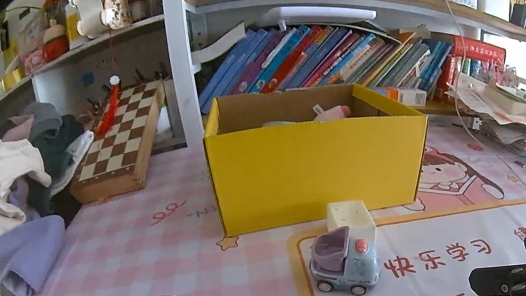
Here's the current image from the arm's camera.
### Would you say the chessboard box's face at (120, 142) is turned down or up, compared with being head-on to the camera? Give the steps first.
Normal (right, down, forward): x=-0.08, y=-0.69, z=-0.72
Result: up

